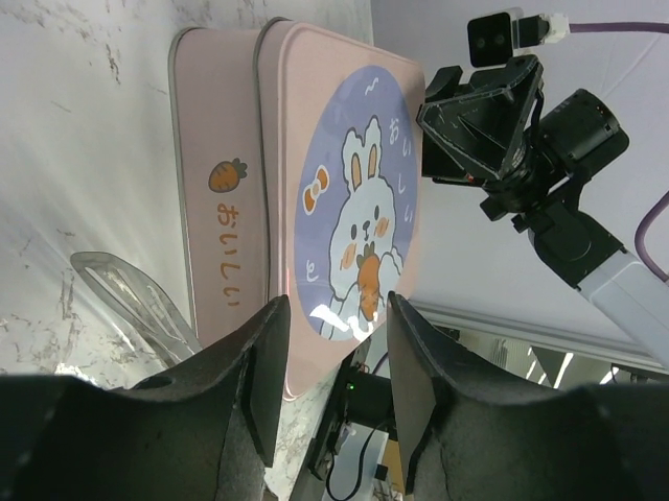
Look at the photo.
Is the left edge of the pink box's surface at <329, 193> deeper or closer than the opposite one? Closer
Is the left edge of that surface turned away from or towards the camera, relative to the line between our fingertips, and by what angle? Towards the camera by 61°
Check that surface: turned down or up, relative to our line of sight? Down
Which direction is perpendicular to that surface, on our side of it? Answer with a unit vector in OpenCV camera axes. (0.86, 0.19, -0.46)
